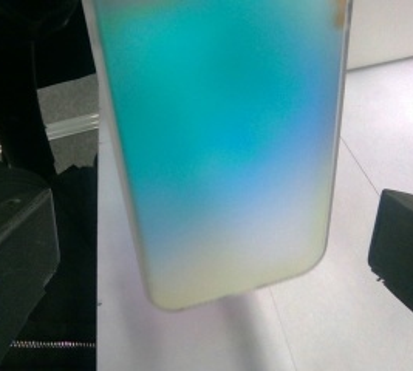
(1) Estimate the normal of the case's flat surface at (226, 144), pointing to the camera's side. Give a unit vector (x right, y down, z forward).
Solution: x=0.28, y=0.38, z=-0.88
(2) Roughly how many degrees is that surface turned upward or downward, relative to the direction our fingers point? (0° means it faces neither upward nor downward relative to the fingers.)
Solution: down by 5 degrees
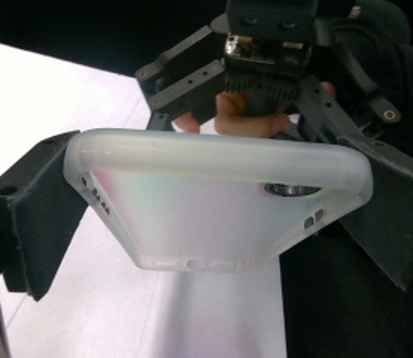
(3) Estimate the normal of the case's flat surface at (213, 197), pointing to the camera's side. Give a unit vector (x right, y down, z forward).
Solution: x=0.00, y=0.84, z=-0.55
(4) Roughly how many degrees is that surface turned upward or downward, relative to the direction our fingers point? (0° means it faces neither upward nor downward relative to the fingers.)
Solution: down by 39 degrees
